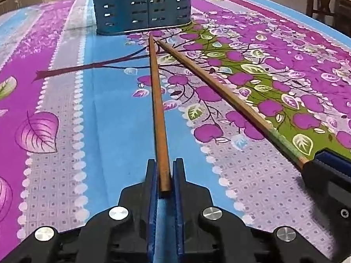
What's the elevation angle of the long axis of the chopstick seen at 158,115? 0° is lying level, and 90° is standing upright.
0 deg
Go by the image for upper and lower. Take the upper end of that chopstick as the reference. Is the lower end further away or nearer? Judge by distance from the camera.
nearer
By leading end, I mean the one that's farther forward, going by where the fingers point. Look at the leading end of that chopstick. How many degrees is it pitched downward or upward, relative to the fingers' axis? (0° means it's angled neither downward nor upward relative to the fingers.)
upward by 20 deg
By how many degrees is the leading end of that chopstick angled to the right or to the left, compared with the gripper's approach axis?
to the left by 4 deg
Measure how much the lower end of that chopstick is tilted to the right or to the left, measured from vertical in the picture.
to the right by 5 deg
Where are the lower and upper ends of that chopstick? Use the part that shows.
166,197 and 151,34
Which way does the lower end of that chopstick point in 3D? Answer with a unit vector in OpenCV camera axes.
[0.11, 0.67, -0.74]
